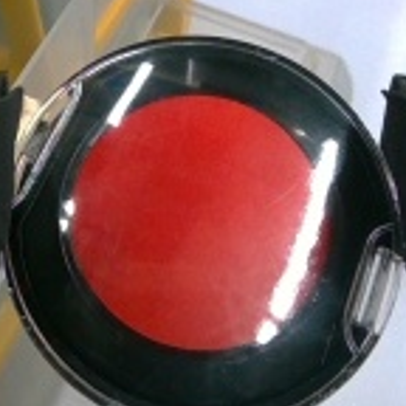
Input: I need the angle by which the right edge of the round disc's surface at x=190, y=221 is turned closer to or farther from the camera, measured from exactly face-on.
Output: farther by 6 degrees
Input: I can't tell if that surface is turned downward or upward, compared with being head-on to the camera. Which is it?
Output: up
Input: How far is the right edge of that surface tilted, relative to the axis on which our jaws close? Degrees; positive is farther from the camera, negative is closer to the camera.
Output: 1
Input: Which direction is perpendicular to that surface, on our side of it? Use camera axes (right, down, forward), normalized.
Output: (0.11, -0.24, -0.96)
